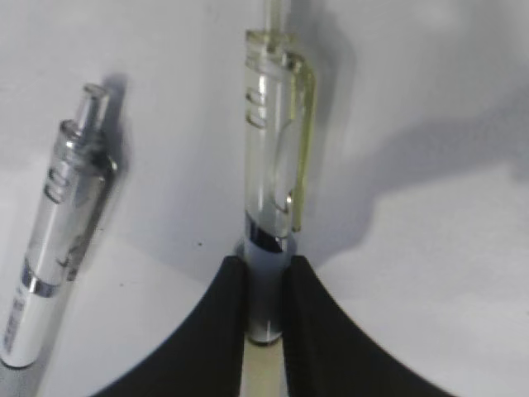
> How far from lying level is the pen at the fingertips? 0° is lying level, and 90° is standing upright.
6°
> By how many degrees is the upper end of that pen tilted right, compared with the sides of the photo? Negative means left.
4
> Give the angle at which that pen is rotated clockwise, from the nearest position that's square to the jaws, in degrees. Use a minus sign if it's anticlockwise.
3
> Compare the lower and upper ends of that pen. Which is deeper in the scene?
the lower end
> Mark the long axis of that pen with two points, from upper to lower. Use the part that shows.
(x=284, y=0) and (x=262, y=344)
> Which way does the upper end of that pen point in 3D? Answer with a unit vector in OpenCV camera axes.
[0.06, -0.93, -0.35]
